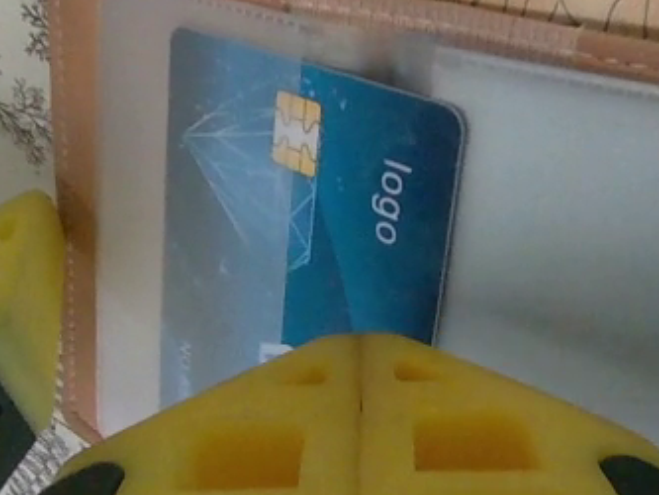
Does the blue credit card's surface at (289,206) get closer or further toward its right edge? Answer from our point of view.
Closer.
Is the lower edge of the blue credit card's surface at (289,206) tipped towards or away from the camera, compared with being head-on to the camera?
Away.
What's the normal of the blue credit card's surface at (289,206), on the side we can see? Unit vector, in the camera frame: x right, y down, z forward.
x=-0.61, y=0.31, z=-0.73
